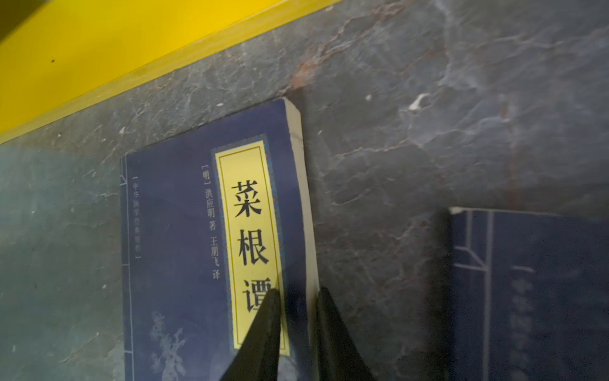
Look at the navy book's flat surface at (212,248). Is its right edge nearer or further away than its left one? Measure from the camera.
Nearer

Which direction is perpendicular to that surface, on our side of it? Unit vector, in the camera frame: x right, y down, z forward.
[-0.37, -0.04, -0.93]

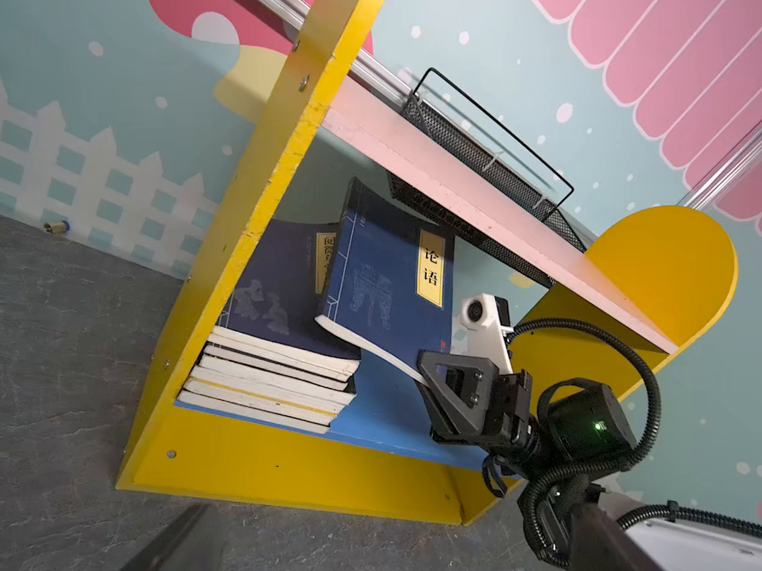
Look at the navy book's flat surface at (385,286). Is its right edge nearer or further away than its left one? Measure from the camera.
Further away

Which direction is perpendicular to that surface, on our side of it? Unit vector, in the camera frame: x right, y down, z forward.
[0.58, -0.51, -0.64]

